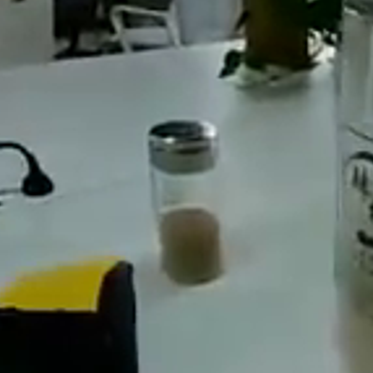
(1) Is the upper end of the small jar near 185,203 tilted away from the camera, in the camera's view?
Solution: No
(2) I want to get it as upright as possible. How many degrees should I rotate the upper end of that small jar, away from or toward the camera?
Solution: Turn it 1 degree toward the camera
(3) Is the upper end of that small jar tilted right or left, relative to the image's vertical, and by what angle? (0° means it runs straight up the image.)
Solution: 4 degrees left
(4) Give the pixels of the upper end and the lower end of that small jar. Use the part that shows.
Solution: 181,121 and 193,285
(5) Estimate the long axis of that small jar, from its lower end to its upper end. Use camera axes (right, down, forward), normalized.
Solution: x=-0.04, y=-0.91, z=-0.42
